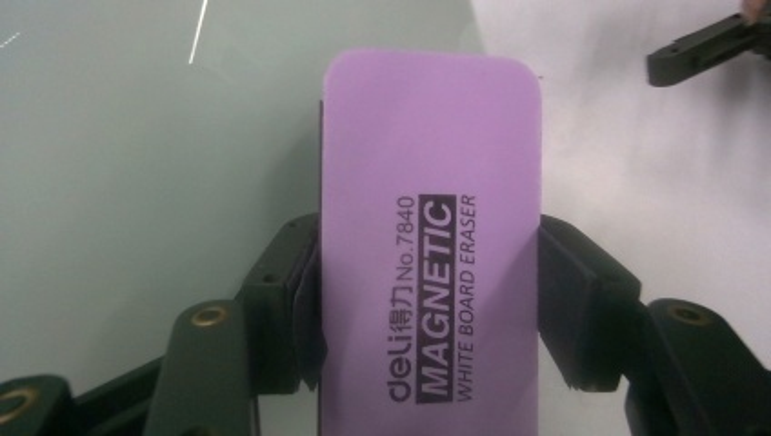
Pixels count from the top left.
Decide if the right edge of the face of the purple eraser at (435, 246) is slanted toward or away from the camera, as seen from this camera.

Away.

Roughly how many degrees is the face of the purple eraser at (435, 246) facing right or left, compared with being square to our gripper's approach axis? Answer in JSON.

{"direction": "right", "degrees": 6}

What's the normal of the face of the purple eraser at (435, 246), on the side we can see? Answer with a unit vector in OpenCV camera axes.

[0.11, -0.04, -0.99]

